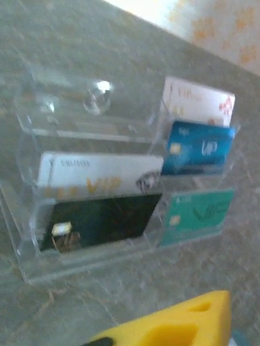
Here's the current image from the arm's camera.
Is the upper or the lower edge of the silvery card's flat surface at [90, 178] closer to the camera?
Upper.
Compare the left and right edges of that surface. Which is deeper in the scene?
Right.
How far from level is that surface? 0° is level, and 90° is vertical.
49°.
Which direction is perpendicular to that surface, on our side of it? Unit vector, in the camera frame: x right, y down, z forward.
(0.57, 0.21, -0.80)
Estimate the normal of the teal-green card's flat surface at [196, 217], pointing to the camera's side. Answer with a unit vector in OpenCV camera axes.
(0.51, 0.42, -0.75)
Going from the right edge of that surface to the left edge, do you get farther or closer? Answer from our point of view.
Closer.
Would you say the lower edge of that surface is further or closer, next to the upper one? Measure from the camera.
Further.
